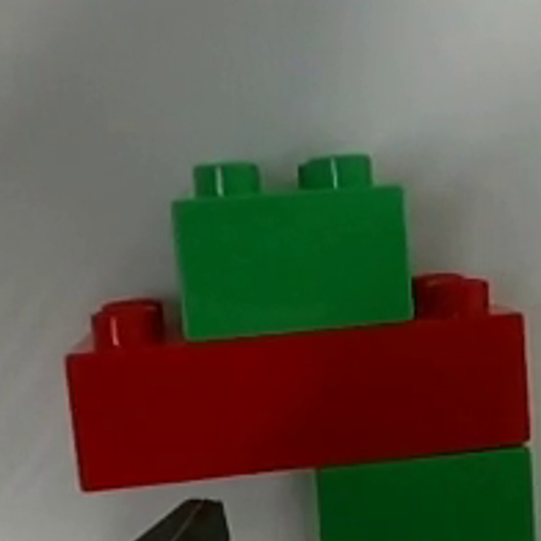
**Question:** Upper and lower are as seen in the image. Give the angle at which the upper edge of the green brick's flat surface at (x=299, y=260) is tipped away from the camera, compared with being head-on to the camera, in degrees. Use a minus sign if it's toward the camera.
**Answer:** -5

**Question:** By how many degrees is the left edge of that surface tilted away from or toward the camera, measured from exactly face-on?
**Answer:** toward the camera by 2°

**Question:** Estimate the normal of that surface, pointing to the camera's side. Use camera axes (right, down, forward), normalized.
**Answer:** [0.00, 0.09, -1.00]

